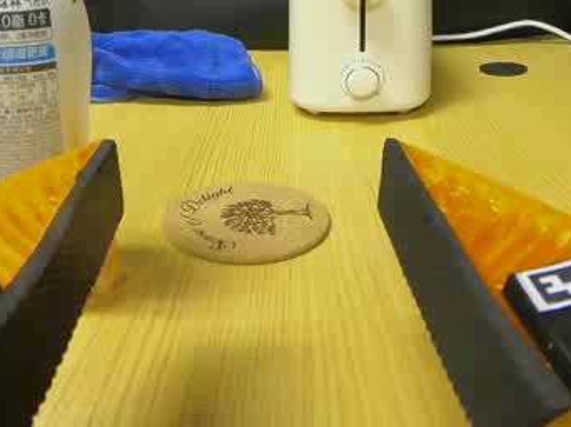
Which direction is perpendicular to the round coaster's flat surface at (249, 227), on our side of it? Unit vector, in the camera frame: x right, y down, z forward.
[-0.04, -0.81, -0.59]
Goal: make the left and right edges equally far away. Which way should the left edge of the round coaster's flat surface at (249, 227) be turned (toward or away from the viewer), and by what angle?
Turn it toward the viewer by 6 degrees.
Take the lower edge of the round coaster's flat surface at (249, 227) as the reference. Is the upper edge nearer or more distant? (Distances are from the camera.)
More distant.
